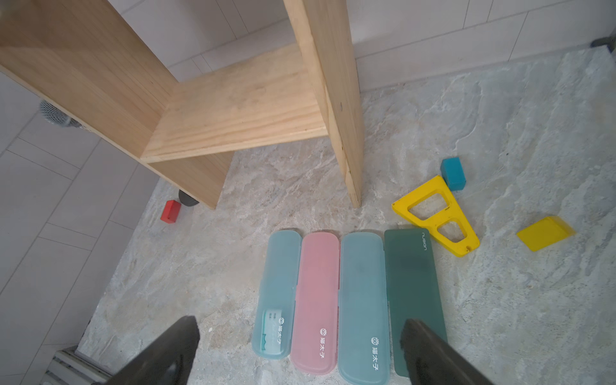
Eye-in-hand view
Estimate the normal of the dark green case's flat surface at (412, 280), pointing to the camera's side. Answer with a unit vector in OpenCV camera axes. x=-0.44, y=-0.44, z=-0.78
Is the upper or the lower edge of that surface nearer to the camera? Lower.
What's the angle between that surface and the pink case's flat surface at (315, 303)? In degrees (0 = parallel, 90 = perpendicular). 6°.
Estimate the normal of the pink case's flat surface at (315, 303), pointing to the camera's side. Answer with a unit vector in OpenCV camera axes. x=-0.36, y=-0.41, z=-0.84
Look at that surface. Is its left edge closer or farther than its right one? Farther.
